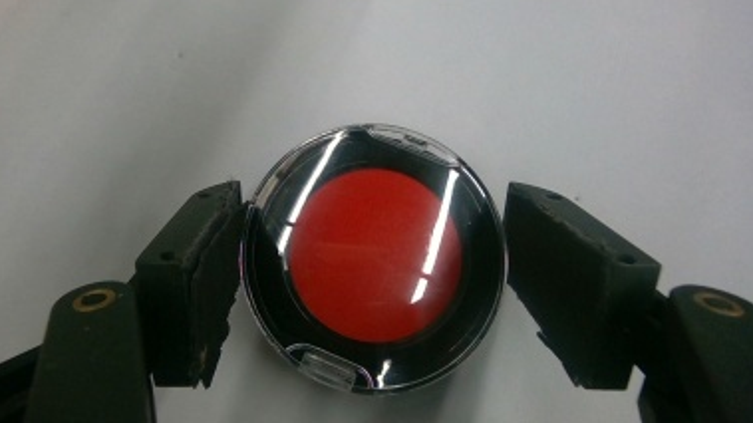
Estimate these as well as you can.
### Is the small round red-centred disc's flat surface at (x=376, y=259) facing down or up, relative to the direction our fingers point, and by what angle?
32° up.

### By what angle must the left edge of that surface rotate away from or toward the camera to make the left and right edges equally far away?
Turn it 6° away from the camera.

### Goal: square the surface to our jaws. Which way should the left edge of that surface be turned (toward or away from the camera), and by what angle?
Turn it 1° away from the camera.

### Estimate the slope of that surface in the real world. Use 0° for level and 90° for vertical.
2°.

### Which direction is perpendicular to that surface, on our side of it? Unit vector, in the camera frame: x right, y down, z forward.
x=0.10, y=-0.20, z=-0.98

